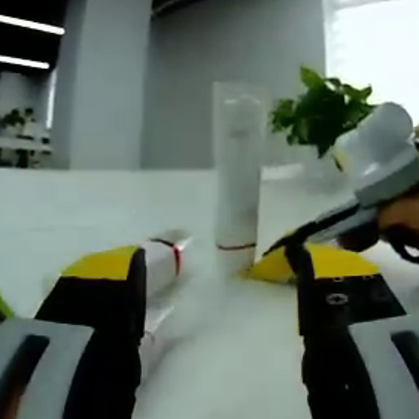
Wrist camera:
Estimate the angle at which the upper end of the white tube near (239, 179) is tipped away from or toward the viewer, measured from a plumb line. Toward by 3 degrees
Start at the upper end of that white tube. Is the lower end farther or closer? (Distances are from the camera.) Farther
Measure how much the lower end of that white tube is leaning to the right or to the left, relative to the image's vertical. Left by 2 degrees
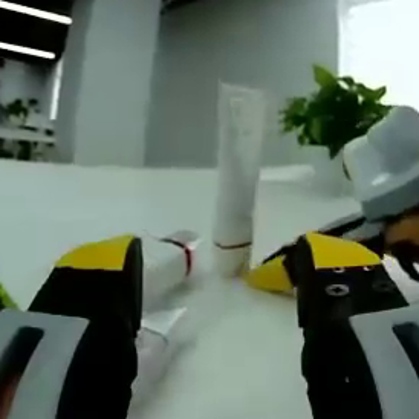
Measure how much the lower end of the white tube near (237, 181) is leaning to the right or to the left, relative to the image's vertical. Left by 4 degrees
